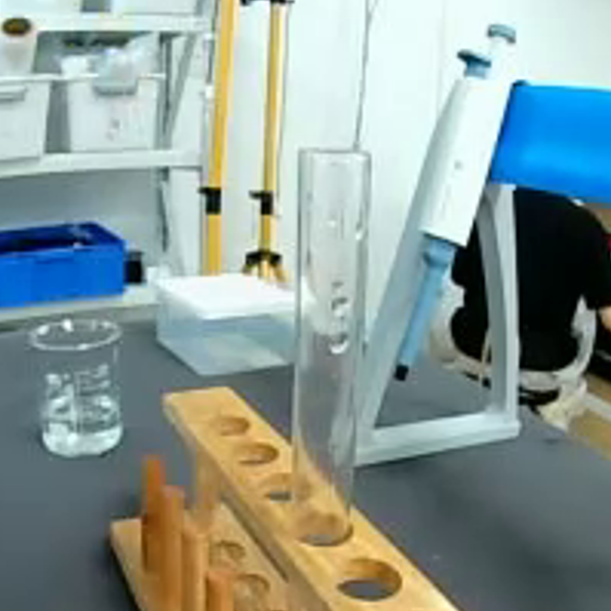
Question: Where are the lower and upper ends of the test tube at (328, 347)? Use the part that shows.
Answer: (319, 544) and (333, 151)

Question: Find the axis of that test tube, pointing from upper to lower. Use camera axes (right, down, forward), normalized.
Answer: x=-0.02, y=0.95, z=0.32

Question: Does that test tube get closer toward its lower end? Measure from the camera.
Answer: No.

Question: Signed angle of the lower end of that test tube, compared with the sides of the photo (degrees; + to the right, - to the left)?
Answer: -2

